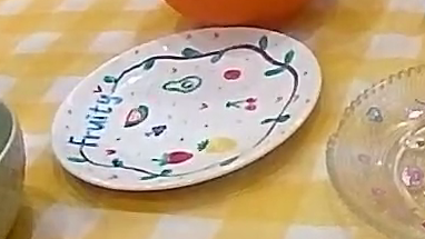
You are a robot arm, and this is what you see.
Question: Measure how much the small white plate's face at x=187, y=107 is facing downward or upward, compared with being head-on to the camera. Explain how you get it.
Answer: Normal (right, down, forward): (-0.20, -0.81, -0.54)
Result: 57° up

